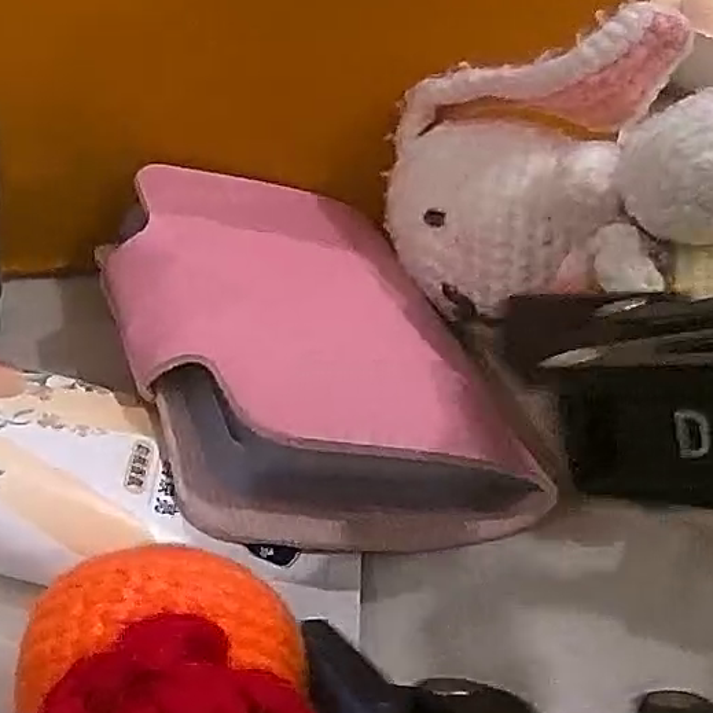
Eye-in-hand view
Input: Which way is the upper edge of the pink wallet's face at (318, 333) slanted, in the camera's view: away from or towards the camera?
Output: Away.
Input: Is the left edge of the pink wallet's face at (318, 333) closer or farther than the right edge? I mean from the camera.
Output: Closer.
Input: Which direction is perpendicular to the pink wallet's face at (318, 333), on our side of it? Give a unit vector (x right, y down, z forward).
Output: x=0.34, y=-0.80, z=-0.49
